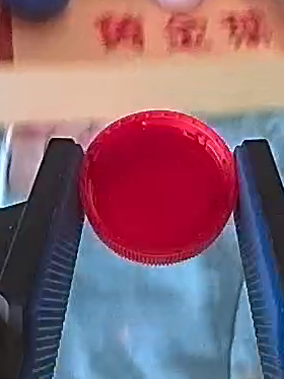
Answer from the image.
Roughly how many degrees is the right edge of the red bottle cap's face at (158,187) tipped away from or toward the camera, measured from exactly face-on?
away by 6 degrees
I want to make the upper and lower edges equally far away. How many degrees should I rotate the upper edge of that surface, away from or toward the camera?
turn it toward the camera by 4 degrees
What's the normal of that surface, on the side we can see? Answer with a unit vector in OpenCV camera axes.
[0.07, -0.07, -0.99]
